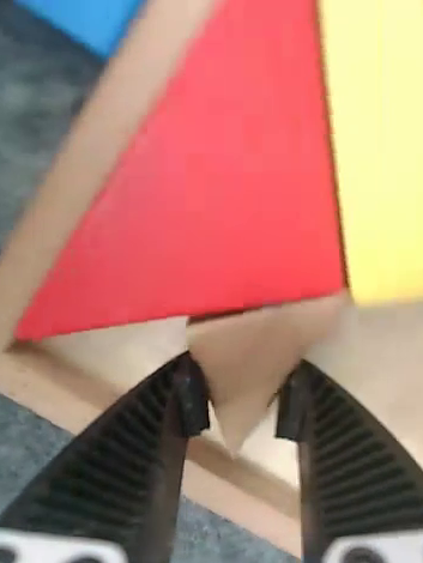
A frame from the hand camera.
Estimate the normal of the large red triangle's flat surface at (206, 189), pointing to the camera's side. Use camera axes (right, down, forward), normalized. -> [-0.10, 0.36, -0.93]
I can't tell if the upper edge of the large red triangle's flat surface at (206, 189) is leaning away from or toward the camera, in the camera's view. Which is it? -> Toward.
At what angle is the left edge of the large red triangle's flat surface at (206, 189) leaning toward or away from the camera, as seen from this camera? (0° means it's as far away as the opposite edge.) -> Away by 7°.
